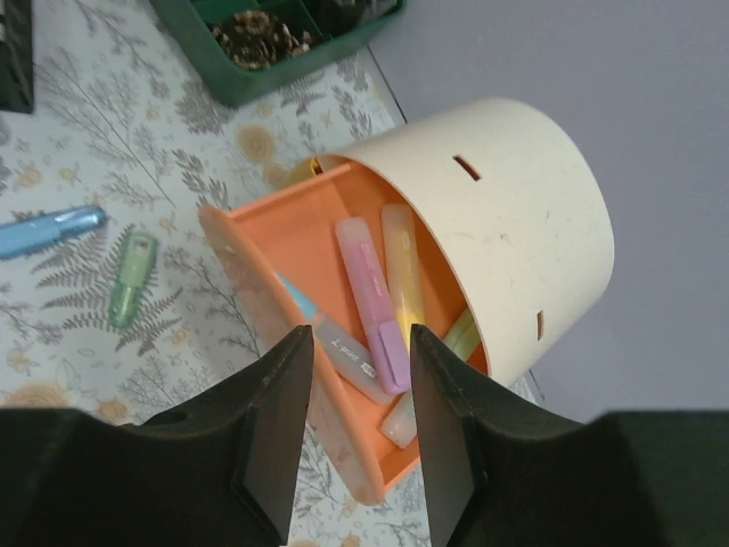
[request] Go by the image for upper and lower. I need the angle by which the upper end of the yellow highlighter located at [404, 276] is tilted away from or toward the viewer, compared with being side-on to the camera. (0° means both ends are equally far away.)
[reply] Away from the viewer by 11°
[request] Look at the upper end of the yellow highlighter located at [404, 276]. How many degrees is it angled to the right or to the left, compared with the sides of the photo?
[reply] To the left by 7°
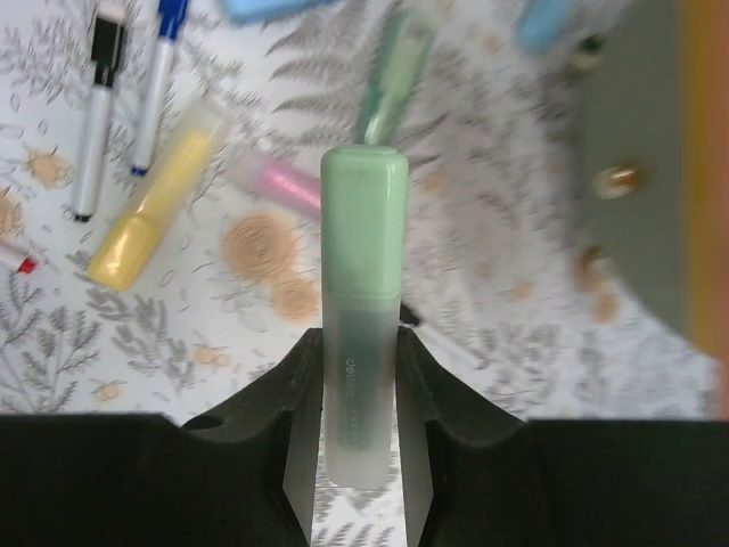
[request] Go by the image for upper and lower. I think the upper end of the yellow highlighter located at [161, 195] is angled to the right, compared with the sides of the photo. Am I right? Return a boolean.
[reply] True
